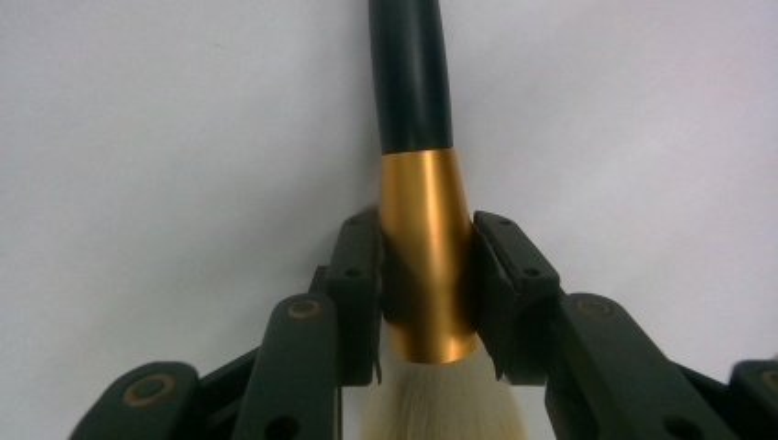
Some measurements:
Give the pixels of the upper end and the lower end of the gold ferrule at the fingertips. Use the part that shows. (x=418, y=151) and (x=429, y=363)
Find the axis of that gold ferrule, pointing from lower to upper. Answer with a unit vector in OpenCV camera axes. [-0.06, -0.99, -0.10]
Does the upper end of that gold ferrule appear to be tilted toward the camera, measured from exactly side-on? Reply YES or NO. YES
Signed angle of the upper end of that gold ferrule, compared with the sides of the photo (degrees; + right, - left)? -3
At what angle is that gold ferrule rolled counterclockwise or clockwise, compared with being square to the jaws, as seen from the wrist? 4° counterclockwise
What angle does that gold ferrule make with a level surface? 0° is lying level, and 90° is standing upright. 6°
